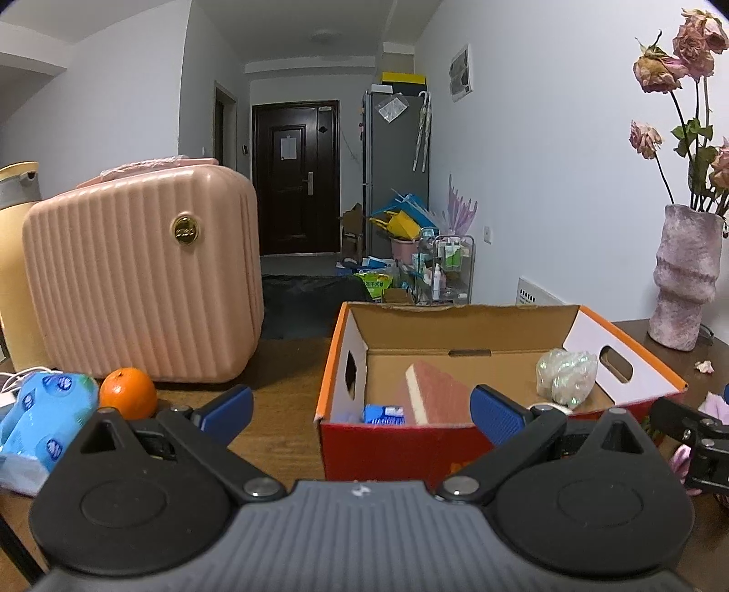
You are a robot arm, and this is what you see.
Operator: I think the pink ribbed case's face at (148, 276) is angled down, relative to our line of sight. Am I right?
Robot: yes
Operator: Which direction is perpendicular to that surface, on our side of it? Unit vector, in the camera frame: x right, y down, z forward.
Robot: x=0.13, y=0.32, z=-0.94
